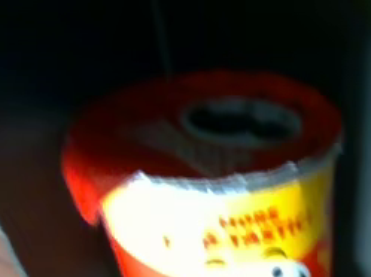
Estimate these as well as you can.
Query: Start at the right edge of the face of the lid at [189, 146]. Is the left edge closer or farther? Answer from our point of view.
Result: Farther
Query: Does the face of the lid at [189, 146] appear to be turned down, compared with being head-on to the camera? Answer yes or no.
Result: No
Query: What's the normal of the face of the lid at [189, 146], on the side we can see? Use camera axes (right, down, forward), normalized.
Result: (-0.12, -0.87, -0.48)
